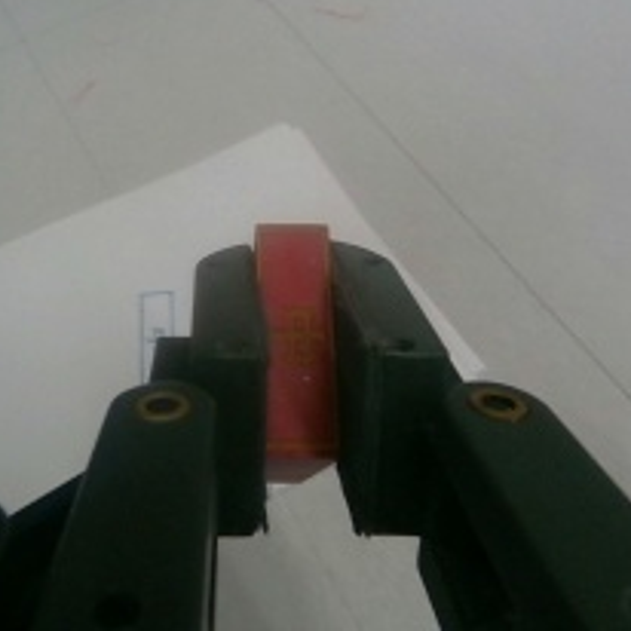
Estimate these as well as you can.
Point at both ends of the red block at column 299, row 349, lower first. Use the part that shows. column 303, row 480 and column 296, row 224
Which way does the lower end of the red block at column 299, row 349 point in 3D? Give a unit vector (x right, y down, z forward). x=0.03, y=0.90, z=-0.44
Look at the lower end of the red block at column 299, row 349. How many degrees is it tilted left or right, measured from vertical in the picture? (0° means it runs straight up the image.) 2° right
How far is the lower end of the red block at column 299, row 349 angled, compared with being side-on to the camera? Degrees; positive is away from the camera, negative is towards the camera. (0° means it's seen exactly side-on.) -24
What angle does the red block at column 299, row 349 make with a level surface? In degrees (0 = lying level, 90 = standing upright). 0°
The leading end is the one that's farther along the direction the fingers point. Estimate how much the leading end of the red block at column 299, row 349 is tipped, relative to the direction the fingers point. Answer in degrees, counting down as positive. -42
